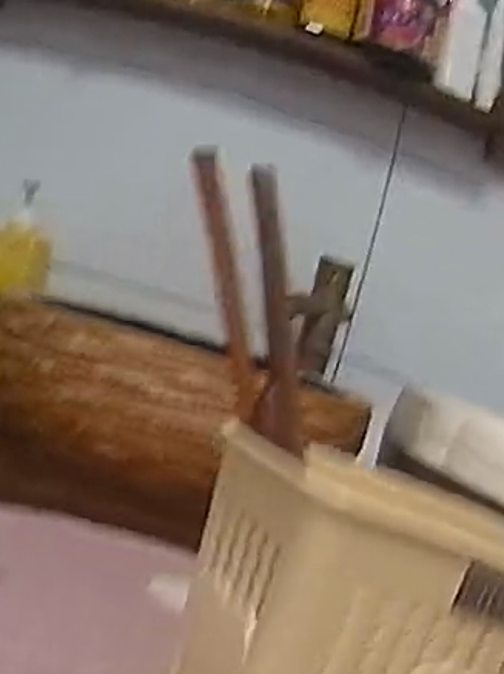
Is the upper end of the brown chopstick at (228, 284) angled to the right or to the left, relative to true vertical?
to the left

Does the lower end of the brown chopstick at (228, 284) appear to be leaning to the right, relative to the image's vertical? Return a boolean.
true

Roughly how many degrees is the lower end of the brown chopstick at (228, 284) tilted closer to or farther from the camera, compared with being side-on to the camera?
4° closer to the camera

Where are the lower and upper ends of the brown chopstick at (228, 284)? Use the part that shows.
(250, 423) and (200, 147)

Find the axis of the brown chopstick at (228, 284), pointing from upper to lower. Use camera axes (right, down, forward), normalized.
x=0.11, y=0.99, z=-0.02

